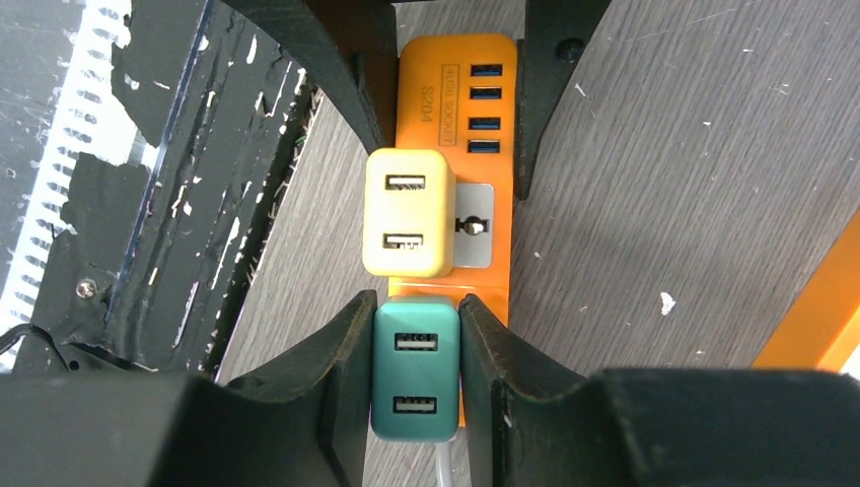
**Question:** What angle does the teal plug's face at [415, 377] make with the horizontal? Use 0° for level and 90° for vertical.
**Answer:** 11°.

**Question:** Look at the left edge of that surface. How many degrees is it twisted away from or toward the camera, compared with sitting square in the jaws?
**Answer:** 0°.

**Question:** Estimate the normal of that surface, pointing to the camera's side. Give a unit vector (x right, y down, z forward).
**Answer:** x=0.01, y=-0.08, z=-1.00

